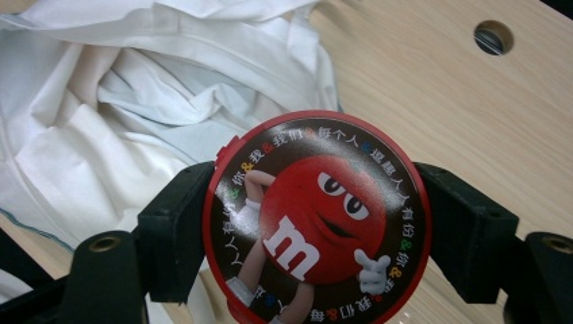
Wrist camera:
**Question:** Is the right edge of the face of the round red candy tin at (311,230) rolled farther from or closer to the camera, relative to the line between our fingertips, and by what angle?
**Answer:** 1 degree farther from the camera.

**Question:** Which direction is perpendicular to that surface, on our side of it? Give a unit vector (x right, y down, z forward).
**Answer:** x=0.02, y=-0.04, z=-1.00

